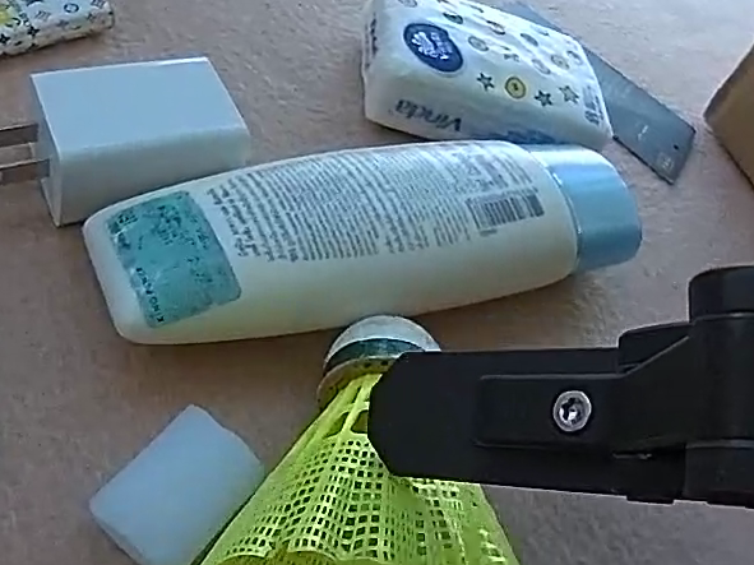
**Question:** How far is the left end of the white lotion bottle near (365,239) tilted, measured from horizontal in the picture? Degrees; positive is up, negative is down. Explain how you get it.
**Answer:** Ends: left (92,283); right (638,206)
Result: -8

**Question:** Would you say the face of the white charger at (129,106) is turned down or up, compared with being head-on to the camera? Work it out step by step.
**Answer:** Normal (right, down, forward): [0.39, -0.56, -0.73]
Result: Up

